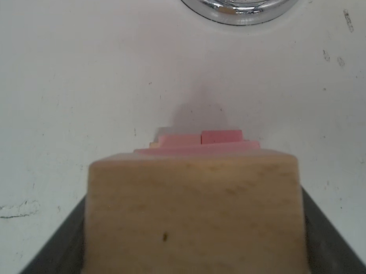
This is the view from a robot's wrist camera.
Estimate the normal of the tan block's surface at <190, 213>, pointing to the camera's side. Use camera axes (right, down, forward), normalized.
[-0.03, 0.11, -0.99]
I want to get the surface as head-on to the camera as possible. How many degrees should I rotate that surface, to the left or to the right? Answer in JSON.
{"turn": "none", "degrees": 0}
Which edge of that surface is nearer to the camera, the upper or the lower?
upper
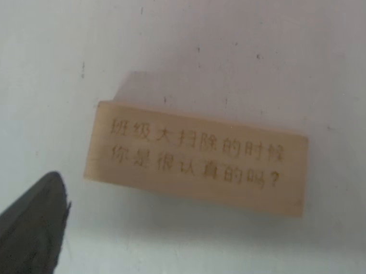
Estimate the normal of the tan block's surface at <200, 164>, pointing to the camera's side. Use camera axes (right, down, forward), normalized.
[-0.15, 0.07, -0.99]
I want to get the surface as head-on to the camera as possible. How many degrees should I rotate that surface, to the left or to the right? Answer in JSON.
{"turn": "right", "degrees": 6}
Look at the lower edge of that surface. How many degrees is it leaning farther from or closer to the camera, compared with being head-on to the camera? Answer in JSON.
{"direction": "farther", "degrees": 8}
